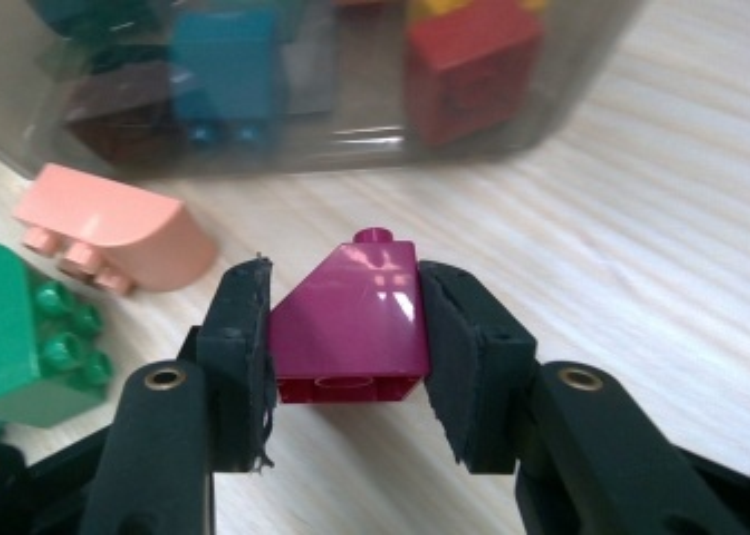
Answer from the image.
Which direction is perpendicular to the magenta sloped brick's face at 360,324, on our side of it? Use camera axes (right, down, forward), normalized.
(0.01, -0.42, -0.91)
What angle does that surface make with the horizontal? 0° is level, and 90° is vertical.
2 deg
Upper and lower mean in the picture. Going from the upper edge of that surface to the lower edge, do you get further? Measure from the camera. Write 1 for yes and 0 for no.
0
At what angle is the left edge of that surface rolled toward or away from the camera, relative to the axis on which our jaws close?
away from the camera by 7 deg
